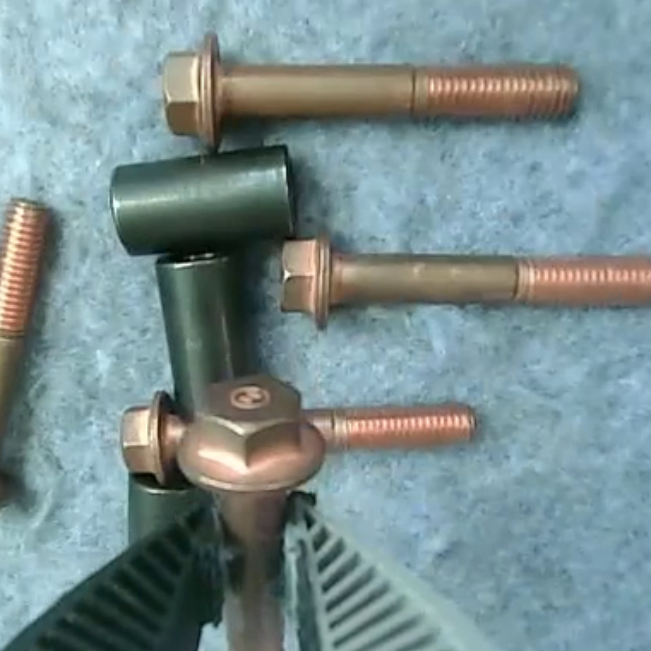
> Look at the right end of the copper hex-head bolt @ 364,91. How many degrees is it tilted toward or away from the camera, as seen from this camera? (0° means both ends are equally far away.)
6 degrees away
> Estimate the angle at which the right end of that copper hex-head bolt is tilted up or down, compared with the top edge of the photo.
0 degrees
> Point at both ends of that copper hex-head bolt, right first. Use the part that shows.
578,91 and 163,91
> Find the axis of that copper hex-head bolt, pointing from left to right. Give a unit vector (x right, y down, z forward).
(1.00, 0.01, 0.07)
